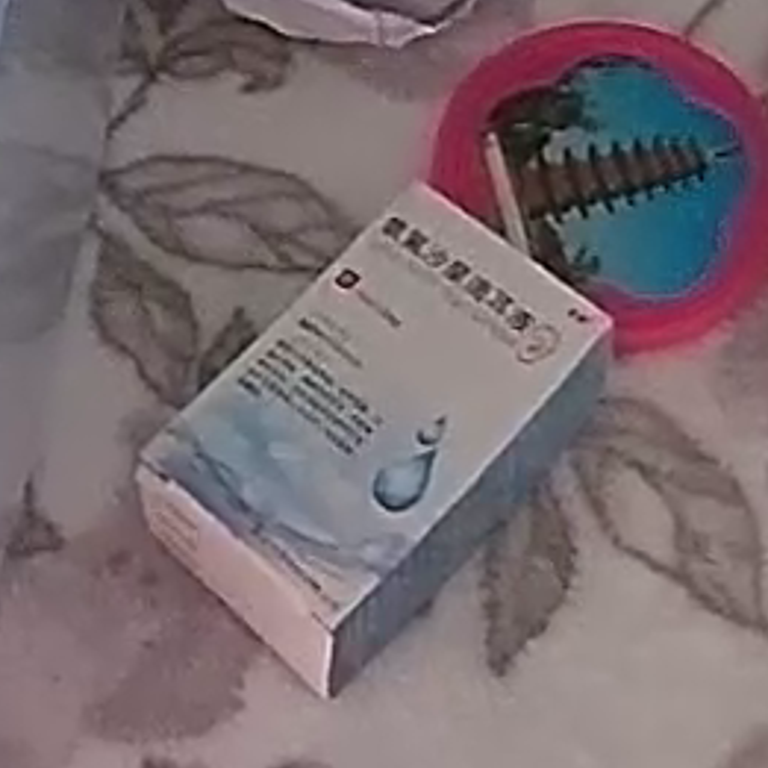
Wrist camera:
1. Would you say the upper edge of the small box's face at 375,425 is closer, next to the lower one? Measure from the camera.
No
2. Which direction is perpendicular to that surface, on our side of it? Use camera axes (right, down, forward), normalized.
x=0.02, y=-0.55, z=-0.84
